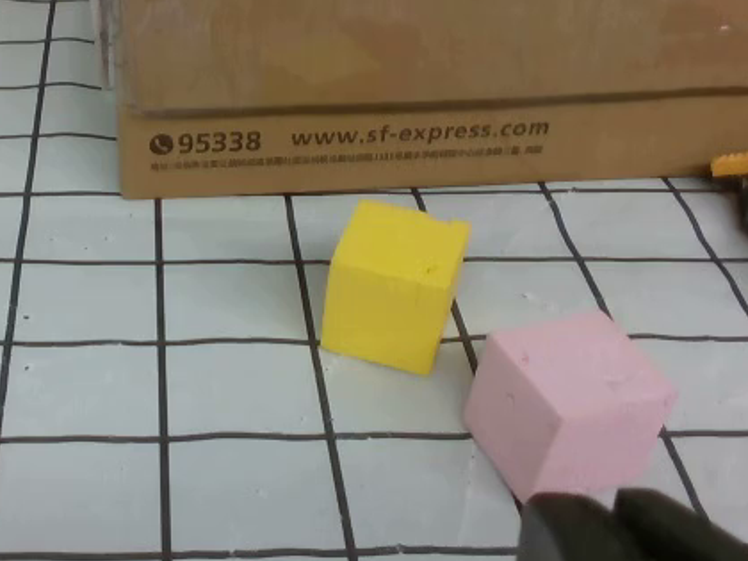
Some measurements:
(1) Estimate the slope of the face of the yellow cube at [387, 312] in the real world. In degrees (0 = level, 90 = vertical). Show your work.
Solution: Normal (right, down, forward): [-0.21, 0.60, -0.77]
Up: [0.14, -0.76, -0.64]
Result: 90 degrees
